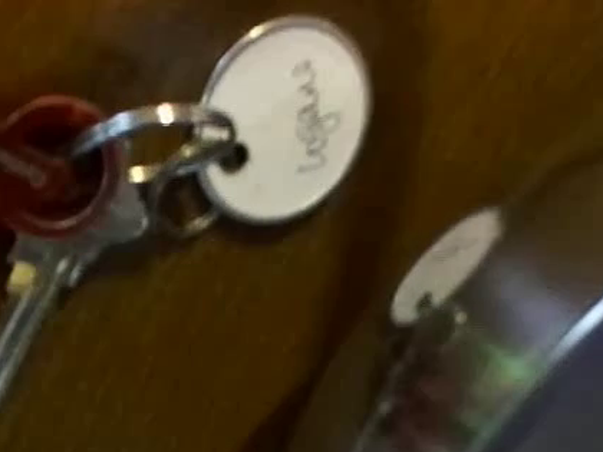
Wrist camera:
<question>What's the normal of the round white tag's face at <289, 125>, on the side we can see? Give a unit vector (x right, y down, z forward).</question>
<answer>x=0.56, y=0.30, z=-0.77</answer>
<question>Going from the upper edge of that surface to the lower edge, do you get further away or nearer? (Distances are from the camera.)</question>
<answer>further away</answer>
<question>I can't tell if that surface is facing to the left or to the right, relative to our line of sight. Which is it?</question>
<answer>to the right</answer>
